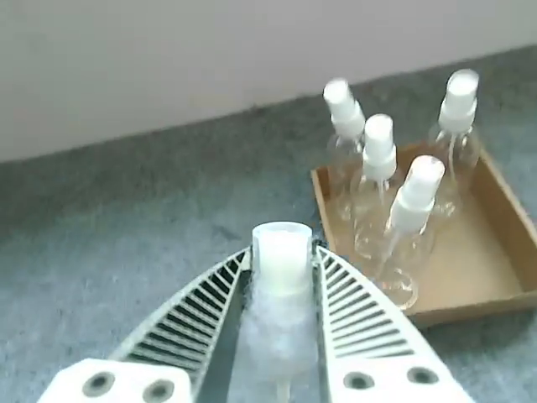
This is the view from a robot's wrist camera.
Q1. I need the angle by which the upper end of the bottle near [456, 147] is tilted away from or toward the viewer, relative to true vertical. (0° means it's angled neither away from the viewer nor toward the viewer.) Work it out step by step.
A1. Ends: upper [460, 70]; lower [453, 221]
Axis, lower to upper (right, down, forward): x=-0.37, y=-0.46, z=-0.80
Up: x=-0.20, y=-0.58, z=-0.79
Result: 10° toward

